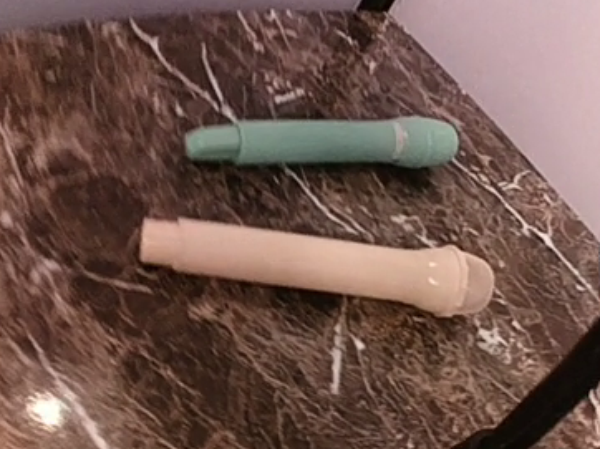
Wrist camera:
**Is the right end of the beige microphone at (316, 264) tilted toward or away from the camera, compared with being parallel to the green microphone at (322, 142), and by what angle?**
Toward the camera by 10 degrees

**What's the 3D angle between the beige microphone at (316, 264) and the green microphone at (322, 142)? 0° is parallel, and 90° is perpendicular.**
17 degrees

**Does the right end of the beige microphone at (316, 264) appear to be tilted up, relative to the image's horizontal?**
No

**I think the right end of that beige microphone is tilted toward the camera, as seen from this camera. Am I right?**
No

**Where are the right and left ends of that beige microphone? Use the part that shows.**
(493, 289) and (140, 238)

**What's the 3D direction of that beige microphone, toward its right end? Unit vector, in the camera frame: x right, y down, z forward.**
[0.95, 0.16, 0.25]

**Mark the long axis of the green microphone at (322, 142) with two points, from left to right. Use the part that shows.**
(186, 145) and (458, 144)

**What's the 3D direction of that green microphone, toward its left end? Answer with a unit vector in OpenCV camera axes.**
[-0.90, 0.08, -0.43]

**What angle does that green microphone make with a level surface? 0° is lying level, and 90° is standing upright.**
4 degrees

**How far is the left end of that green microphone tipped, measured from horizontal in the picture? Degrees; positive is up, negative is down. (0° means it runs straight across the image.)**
0

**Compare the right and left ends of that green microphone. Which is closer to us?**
The left end

